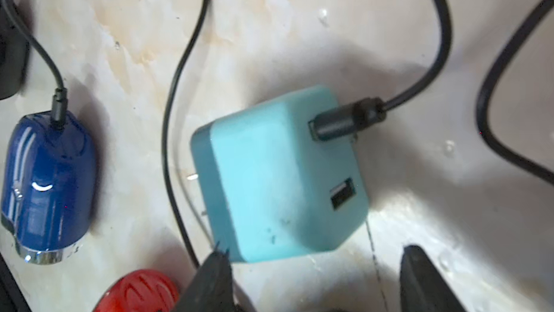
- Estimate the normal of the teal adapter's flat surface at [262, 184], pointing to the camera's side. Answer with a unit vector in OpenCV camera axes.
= (-0.60, 0.24, -0.76)
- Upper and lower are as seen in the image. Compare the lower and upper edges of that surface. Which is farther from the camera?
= the lower edge
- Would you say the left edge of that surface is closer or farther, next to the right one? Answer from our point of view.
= farther
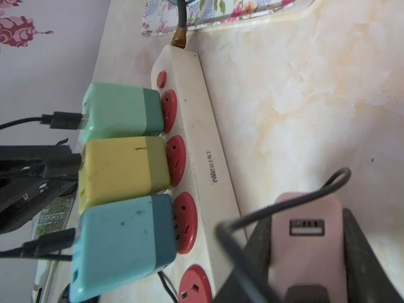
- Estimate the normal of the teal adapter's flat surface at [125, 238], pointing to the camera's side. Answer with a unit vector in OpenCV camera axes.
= (0.42, -0.45, -0.79)
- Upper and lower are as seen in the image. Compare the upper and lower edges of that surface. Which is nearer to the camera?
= the lower edge
